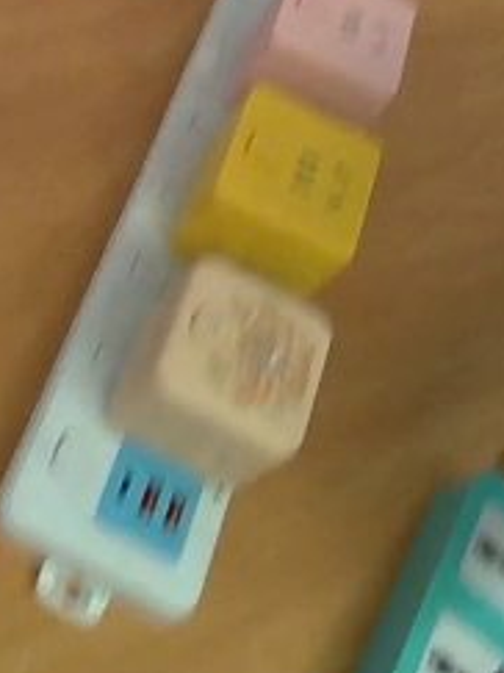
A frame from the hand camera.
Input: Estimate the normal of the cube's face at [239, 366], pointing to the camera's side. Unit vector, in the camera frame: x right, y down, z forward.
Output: x=0.40, y=-0.34, z=-0.85
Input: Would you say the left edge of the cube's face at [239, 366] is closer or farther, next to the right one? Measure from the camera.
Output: Closer
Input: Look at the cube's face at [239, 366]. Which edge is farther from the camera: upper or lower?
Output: Upper
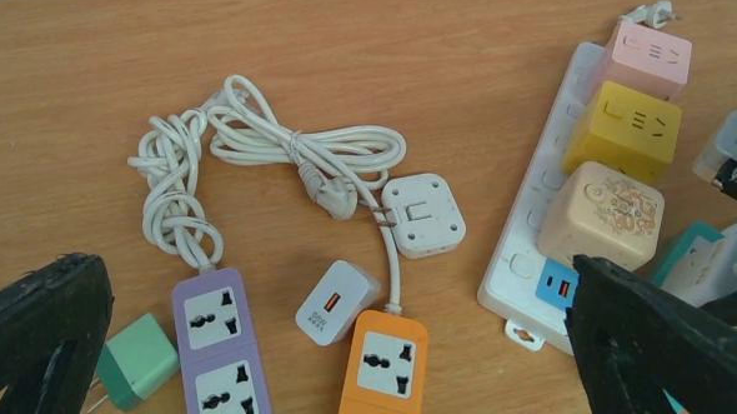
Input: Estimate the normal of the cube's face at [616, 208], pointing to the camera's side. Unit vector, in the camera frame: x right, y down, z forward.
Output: x=0.08, y=-0.45, z=-0.89
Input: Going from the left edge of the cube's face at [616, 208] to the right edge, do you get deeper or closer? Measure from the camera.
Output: Deeper
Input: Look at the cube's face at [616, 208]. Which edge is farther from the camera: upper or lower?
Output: Upper
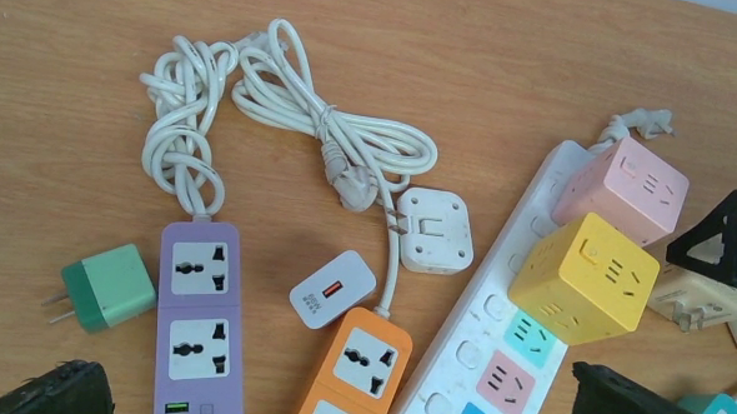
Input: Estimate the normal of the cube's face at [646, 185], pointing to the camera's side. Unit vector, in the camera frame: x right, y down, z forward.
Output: x=0.30, y=-0.43, z=-0.85
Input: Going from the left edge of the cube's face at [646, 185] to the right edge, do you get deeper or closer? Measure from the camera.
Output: Deeper
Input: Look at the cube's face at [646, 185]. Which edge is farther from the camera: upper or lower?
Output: Upper
